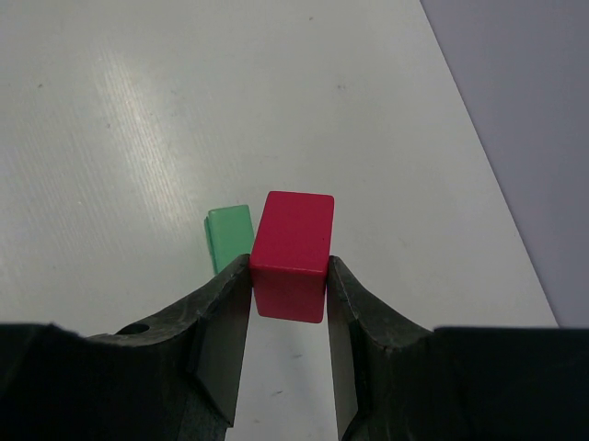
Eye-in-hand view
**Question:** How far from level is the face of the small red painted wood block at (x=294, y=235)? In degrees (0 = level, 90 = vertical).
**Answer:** 36 degrees.

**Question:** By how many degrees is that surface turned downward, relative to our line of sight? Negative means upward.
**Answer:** -37

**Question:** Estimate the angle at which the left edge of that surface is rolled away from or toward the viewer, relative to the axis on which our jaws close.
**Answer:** Away by 1 degree.

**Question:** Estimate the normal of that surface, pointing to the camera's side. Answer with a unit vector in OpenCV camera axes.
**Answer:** [-0.04, -0.64, -0.77]

